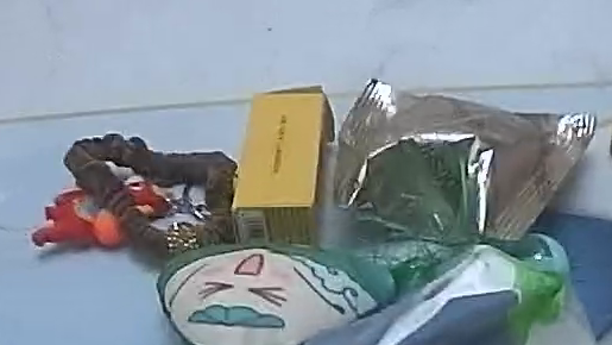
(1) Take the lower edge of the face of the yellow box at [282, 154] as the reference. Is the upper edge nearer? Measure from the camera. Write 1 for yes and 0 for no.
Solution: 0
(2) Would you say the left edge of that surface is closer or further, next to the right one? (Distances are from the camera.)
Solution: further
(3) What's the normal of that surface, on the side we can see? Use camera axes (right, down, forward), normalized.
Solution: (-0.07, -0.75, -0.66)
